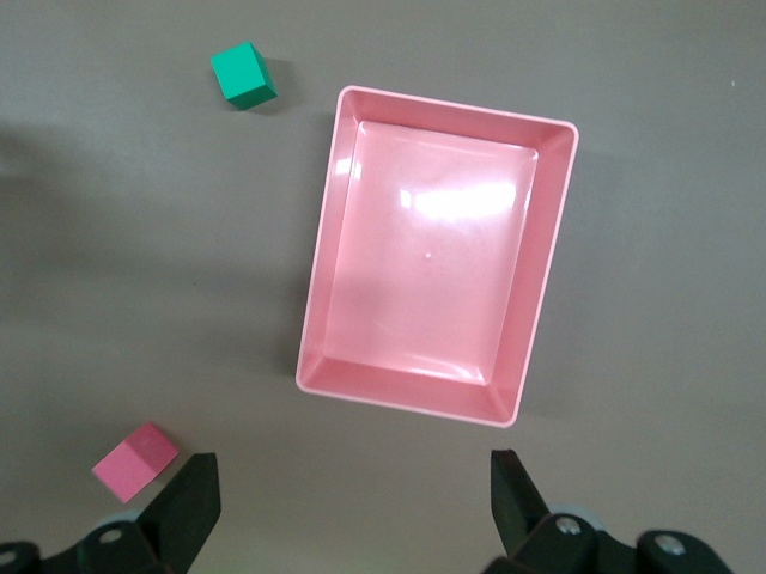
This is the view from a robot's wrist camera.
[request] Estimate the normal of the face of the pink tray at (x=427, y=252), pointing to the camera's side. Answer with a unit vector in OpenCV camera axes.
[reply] [-0.06, 0.14, -0.99]
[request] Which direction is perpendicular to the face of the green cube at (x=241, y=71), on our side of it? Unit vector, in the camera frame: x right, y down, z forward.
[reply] [-0.06, 0.14, -0.99]
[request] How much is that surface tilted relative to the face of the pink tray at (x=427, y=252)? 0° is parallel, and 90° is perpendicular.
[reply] 0 degrees
